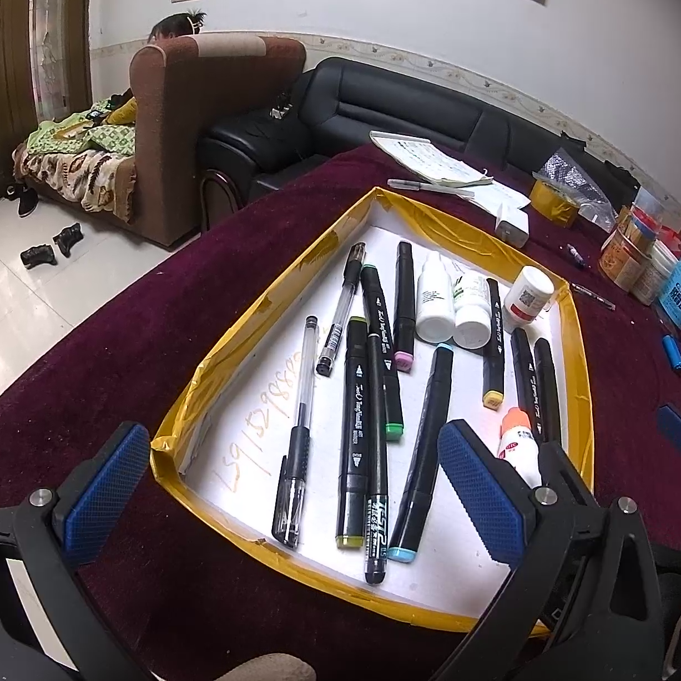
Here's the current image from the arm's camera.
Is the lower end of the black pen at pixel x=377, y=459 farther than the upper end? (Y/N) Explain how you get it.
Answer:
Ends: lower x=373, y=584; upper x=372, y=333
Axis, upper to lower (right, down, forward): [-0.01, 0.79, -0.62]
Result: N
